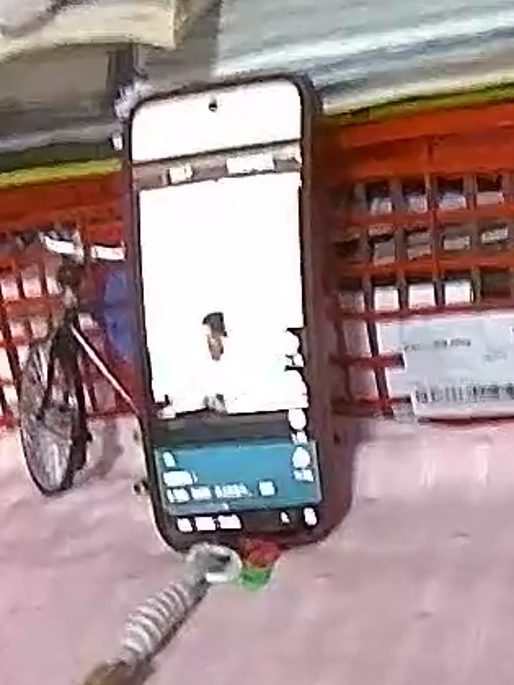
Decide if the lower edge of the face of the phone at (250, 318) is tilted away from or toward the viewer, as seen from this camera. away from the viewer
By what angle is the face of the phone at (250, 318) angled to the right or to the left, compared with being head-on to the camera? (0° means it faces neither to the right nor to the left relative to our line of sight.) to the left by 23°
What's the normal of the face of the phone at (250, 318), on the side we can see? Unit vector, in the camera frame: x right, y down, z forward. [-0.39, 0.19, -0.90]
